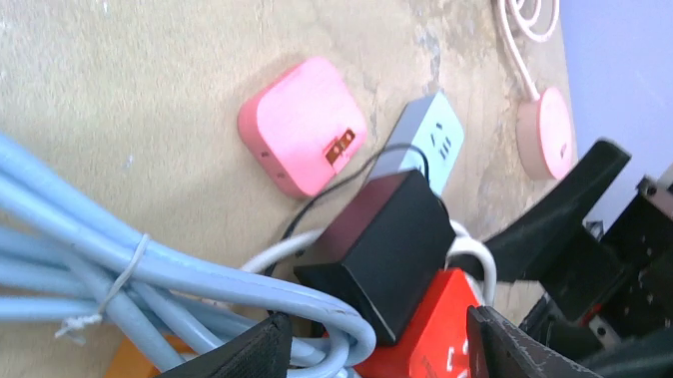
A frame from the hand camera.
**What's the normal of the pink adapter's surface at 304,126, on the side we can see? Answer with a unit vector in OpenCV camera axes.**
(0.67, -0.07, -0.74)

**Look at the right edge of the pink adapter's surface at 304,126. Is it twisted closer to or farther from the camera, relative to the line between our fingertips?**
farther

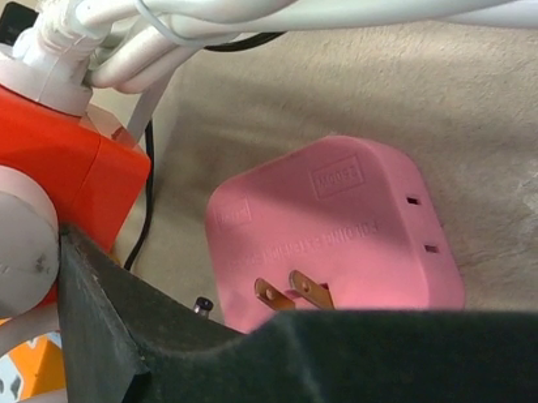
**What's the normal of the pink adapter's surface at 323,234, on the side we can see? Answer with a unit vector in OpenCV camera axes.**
(-0.62, -0.12, -0.78)

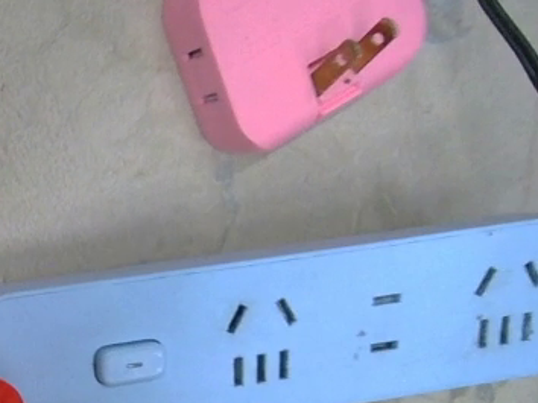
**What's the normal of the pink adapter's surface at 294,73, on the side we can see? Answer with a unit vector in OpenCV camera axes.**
(0.60, 0.08, -0.80)

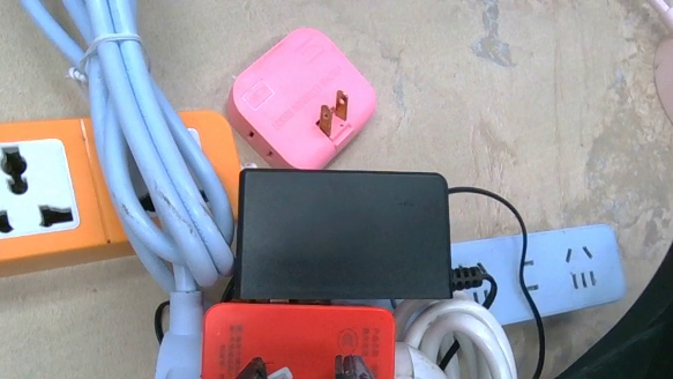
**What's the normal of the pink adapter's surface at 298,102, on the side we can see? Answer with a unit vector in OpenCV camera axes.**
(0.37, -0.28, -0.89)

